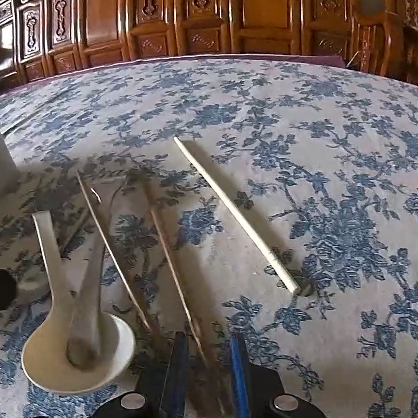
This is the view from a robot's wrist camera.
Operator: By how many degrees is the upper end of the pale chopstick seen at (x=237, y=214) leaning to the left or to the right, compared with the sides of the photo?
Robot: 39 degrees to the left
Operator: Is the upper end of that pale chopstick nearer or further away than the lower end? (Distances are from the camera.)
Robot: Further away
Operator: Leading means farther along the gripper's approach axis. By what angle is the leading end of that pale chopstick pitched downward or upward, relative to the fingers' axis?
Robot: 34 degrees upward
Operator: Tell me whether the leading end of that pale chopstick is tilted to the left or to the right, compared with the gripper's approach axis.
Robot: To the left
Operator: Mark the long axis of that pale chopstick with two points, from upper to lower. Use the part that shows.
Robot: (x=173, y=137) and (x=299, y=294)
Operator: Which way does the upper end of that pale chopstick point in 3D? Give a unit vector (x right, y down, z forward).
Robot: [-0.40, -0.57, 0.72]
